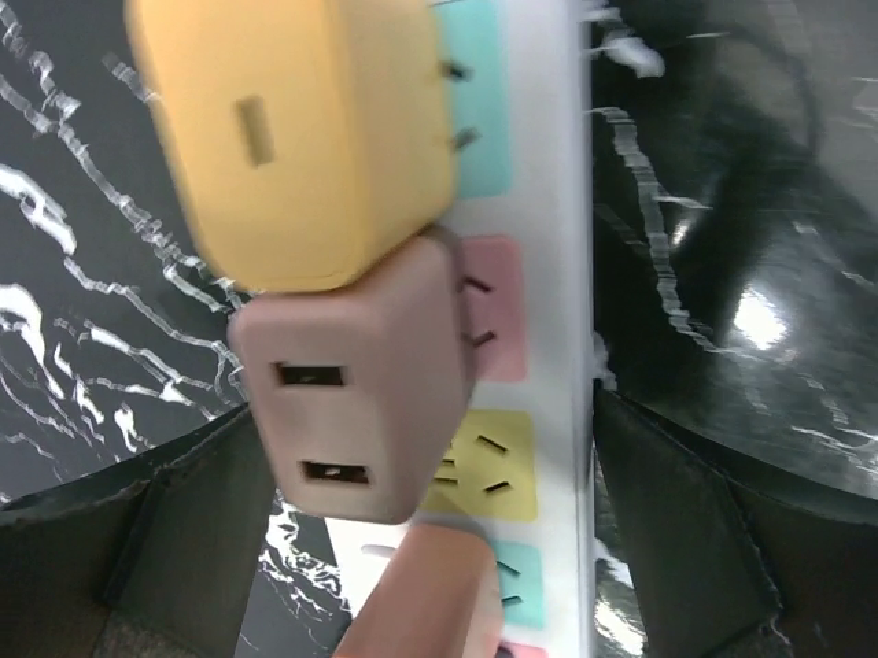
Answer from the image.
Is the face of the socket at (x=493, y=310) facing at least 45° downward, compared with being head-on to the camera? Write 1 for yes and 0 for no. 0
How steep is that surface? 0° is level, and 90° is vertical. 7°
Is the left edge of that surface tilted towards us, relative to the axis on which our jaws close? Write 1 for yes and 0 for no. 0
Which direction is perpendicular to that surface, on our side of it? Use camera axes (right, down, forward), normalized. [-0.17, 0.42, -0.89]
